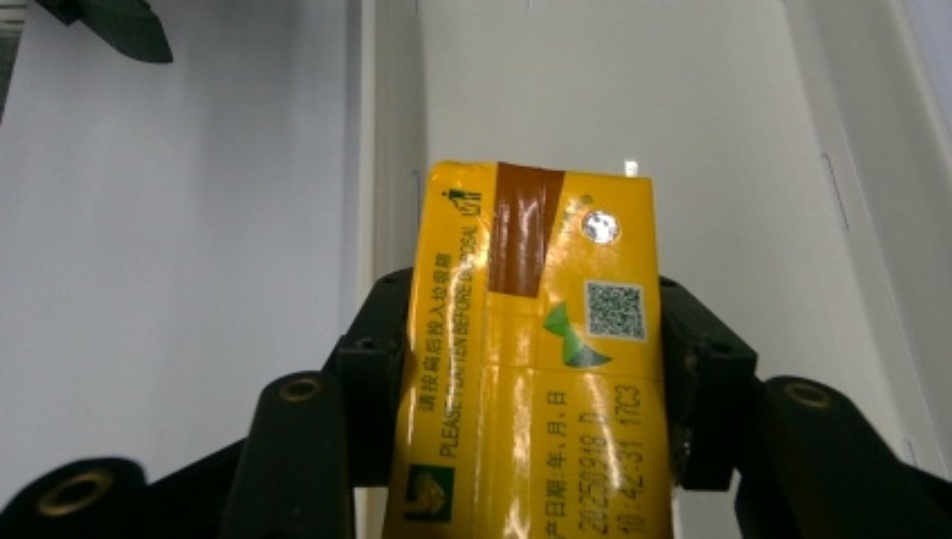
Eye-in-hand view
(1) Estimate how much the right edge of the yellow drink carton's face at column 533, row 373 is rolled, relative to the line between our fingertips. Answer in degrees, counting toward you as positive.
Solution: 0
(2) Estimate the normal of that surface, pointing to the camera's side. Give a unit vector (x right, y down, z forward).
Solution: [0.02, -0.33, -0.94]
